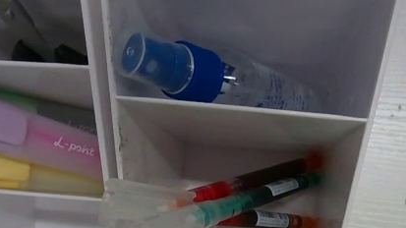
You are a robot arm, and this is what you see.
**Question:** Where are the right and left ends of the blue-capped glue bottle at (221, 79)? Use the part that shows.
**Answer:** (324, 102) and (113, 54)

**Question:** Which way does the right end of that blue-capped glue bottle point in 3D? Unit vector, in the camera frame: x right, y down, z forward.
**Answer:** (0.72, 0.08, 0.69)

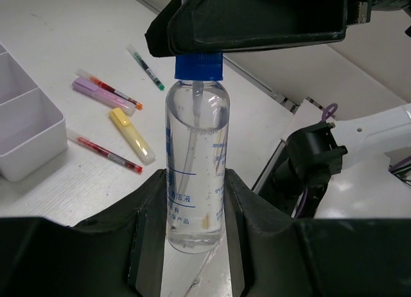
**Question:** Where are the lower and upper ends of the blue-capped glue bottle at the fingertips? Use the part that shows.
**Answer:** (194, 253) and (200, 52)

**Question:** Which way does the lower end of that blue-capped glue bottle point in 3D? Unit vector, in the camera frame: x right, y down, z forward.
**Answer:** (-0.04, 0.97, 0.22)

